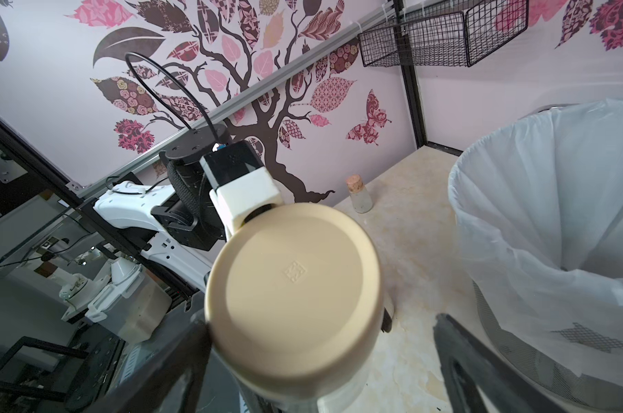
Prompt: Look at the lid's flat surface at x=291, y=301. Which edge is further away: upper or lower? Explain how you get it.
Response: Normal (right, down, forward): x=-0.14, y=-0.67, z=-0.73
Result: Upper

